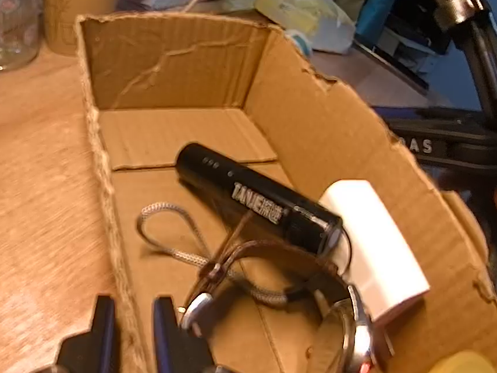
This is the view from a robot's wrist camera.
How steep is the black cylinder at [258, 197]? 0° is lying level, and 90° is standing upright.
18°
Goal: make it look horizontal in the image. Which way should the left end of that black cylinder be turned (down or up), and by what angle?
Turn it down by 31°
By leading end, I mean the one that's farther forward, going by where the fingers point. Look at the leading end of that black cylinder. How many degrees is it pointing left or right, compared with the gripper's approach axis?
Left by 34°
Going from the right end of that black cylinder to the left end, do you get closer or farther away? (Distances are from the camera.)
Farther away
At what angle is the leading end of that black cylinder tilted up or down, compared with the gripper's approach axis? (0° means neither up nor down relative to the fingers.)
Up by 18°
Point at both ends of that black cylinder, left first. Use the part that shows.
[179, 152] and [335, 245]
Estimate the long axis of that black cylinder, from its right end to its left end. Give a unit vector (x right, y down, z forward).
[-0.75, -0.42, 0.51]
